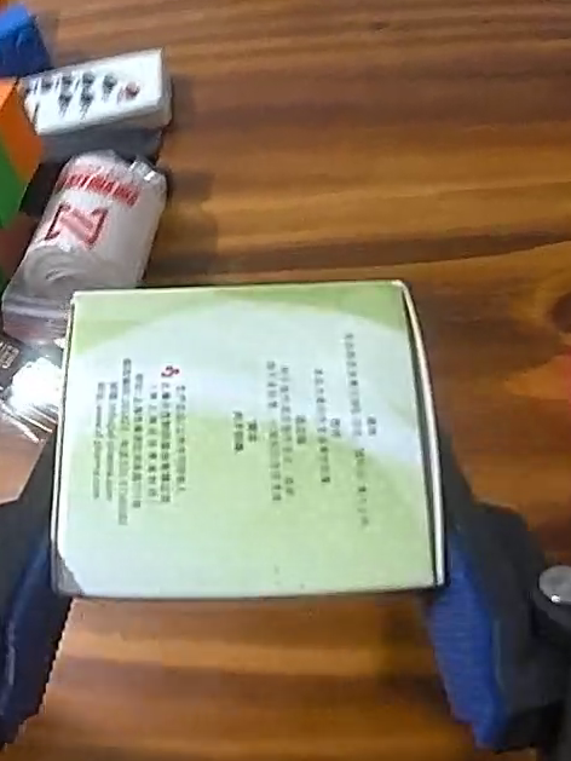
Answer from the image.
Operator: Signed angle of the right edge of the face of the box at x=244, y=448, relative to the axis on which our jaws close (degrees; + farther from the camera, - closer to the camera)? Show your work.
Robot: Normal (right, down, forward): [0.01, -0.34, -0.94]
Line between the fingertips: [1.00, 0.00, 0.06]
Result: -2
